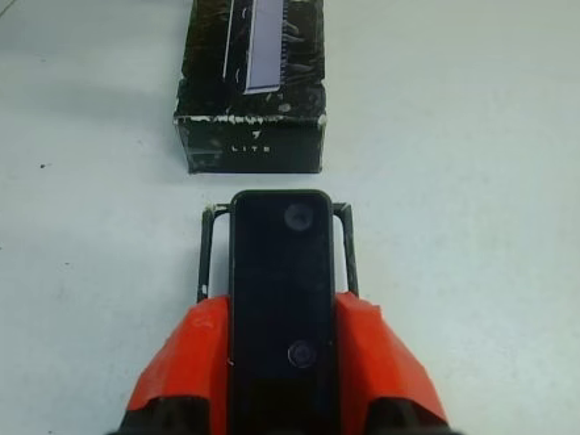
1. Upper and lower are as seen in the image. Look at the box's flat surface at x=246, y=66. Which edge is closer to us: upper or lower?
The lower edge.
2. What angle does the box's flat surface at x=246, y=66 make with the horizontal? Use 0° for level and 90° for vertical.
2 degrees.
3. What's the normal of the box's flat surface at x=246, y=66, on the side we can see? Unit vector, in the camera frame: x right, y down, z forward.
[0.00, -0.62, -0.79]
